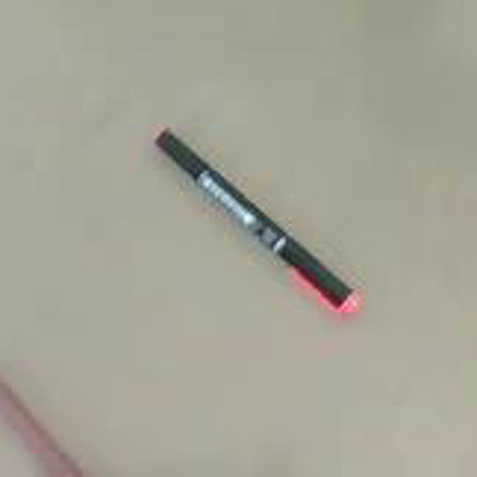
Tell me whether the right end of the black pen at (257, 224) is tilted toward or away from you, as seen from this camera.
Toward.
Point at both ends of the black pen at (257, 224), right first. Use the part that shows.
(356, 314) and (158, 133)
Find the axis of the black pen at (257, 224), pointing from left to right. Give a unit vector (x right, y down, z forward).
[0.72, 0.67, -0.18]
